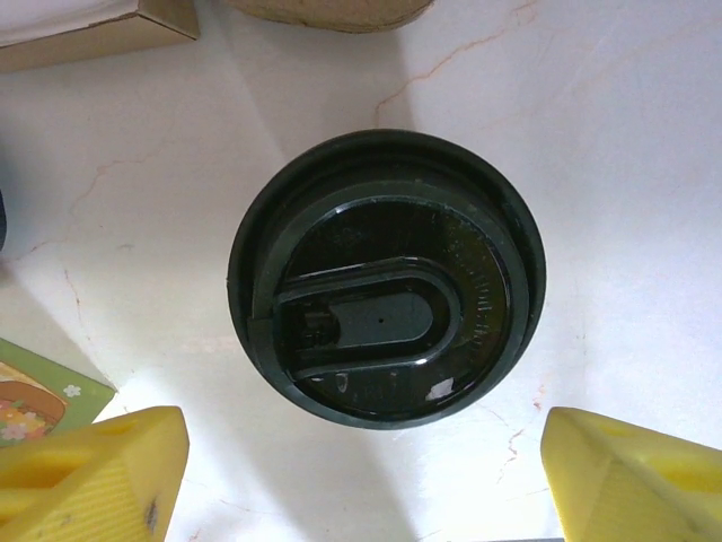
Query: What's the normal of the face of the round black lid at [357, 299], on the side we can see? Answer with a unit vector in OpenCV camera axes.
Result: [0.09, 0.45, -0.89]
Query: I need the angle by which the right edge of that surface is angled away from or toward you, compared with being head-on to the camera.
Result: Away by 5 degrees
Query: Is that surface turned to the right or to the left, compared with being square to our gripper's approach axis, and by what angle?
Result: Right by 5 degrees
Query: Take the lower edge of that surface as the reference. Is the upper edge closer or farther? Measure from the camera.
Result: Closer
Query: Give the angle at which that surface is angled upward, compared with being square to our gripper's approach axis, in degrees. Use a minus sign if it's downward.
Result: 0
